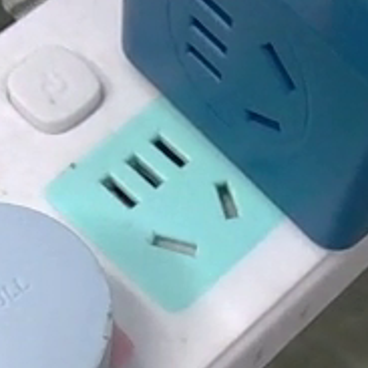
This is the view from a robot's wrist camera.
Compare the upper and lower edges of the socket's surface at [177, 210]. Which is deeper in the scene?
the upper edge
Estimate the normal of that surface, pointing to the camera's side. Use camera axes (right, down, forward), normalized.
(0.05, -0.50, -0.86)
